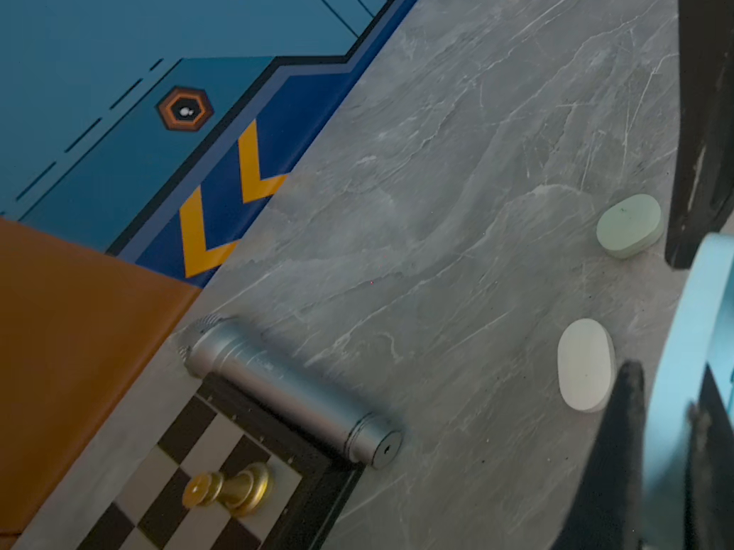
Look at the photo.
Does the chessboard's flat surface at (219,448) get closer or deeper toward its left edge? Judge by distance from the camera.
deeper

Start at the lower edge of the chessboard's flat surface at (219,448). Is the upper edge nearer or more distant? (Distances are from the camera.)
more distant

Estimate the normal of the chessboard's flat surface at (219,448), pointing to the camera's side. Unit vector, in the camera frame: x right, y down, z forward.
(-0.61, -0.38, -0.69)

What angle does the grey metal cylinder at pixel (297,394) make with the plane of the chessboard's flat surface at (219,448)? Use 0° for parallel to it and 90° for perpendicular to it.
4 deg

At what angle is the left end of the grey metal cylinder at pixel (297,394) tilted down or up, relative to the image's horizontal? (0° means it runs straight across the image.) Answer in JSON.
{"direction": "up", "degrees": 33}

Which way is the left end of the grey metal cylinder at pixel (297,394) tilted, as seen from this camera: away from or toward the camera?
away

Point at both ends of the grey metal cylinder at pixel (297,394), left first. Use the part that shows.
(191,325) and (393,458)

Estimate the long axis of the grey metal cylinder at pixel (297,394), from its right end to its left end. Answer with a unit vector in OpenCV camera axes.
(-0.64, -0.37, 0.67)

